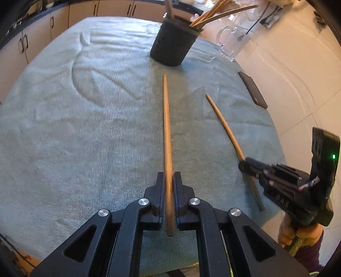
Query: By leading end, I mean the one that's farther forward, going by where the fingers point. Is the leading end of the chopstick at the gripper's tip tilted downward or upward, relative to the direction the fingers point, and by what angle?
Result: Up by 43°
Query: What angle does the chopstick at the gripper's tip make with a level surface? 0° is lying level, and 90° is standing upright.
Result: 7°
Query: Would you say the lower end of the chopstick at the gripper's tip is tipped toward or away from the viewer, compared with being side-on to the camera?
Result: Toward
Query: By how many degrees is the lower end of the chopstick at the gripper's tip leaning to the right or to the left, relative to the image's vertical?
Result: Right by 2°
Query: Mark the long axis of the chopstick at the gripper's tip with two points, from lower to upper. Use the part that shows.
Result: column 171, row 236 and column 164, row 74
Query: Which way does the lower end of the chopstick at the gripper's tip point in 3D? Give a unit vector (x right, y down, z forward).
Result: (0.05, 0.83, -0.55)
